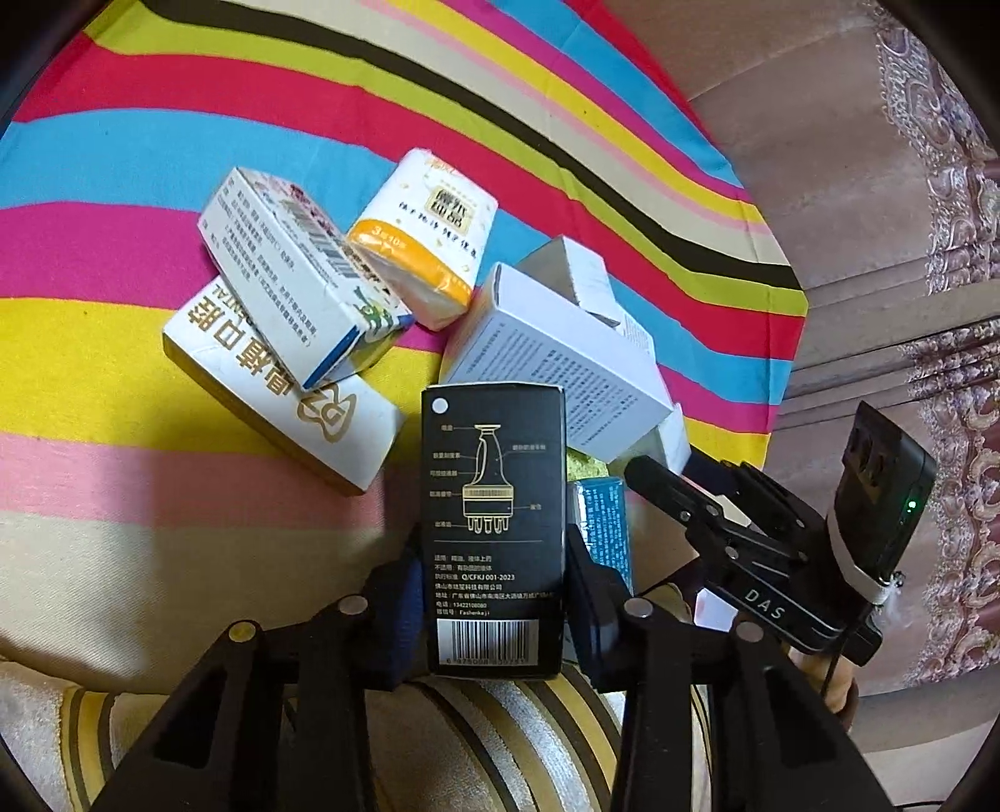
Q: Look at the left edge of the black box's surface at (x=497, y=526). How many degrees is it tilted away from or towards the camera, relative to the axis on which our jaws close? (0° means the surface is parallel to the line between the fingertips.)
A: 5 deg away.
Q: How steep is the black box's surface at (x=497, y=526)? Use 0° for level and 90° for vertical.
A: 45 deg.
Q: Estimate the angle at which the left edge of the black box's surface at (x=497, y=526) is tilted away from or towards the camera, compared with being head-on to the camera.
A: 3 deg away.
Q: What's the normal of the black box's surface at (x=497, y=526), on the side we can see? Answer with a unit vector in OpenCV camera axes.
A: [-0.05, -0.13, -0.99]
